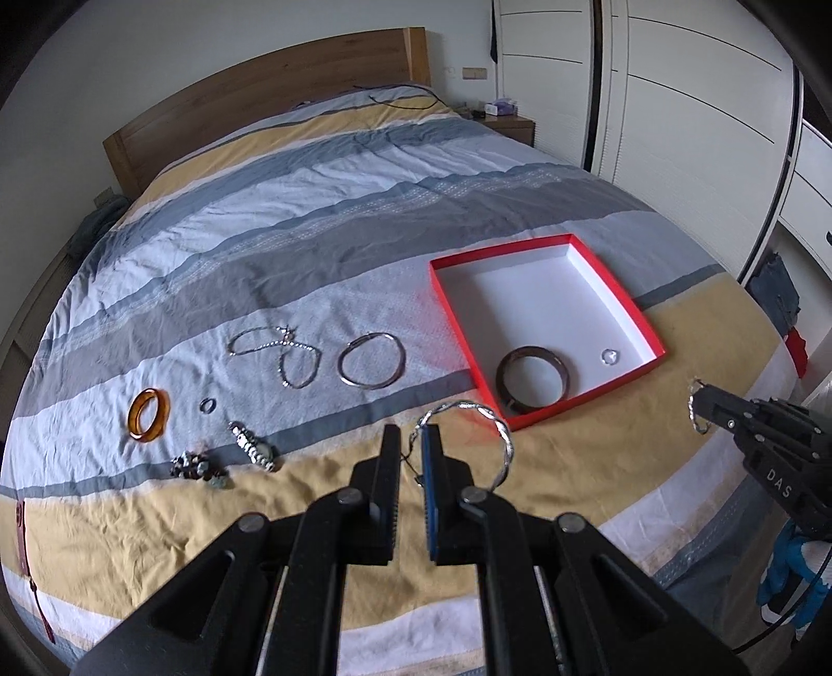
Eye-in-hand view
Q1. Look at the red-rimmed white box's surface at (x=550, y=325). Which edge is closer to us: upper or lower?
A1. The lower edge.

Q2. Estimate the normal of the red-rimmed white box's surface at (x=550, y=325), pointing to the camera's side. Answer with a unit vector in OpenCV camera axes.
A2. (-0.07, -0.60, -0.79)

